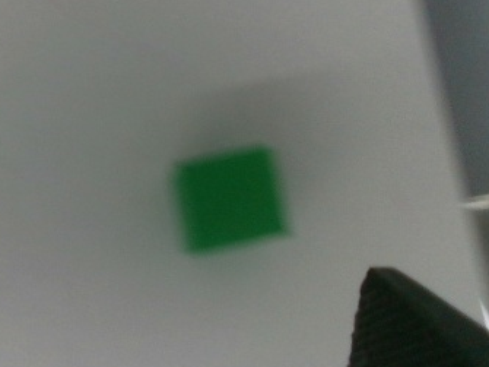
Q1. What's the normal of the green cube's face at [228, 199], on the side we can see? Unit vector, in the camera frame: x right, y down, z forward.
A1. (0.22, -0.13, -0.97)

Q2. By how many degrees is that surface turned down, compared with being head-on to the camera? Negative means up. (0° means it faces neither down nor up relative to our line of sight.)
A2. -6

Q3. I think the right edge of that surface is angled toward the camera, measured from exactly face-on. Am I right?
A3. No.

